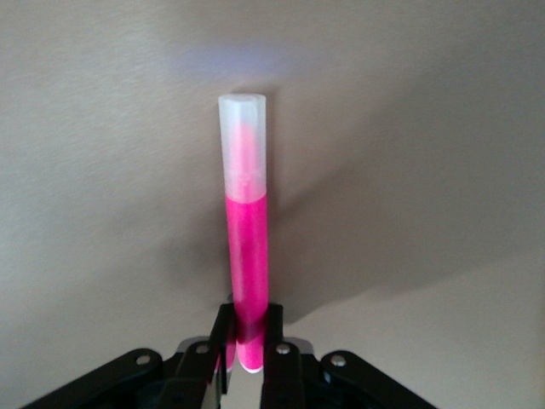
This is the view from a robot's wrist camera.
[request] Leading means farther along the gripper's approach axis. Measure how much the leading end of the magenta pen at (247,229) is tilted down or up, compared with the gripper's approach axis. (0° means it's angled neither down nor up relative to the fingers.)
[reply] 73 degrees down
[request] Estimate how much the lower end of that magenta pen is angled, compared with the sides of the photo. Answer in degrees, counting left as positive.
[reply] -2
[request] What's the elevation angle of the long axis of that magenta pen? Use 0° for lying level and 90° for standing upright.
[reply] 3 degrees
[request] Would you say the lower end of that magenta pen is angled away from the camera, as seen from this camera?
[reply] yes
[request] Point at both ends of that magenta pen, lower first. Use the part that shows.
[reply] (251,372) and (244,94)
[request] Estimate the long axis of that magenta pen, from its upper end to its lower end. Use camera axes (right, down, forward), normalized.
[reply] x=-0.01, y=0.92, z=0.40
